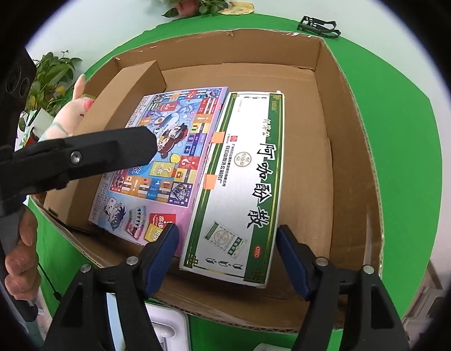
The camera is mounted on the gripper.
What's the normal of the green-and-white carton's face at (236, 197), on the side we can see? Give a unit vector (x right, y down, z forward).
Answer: [-0.21, -0.44, -0.87]
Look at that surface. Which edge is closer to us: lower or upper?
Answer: Lower.
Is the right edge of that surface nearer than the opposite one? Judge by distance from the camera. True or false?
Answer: True.
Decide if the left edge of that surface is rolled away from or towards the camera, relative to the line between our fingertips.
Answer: Away.
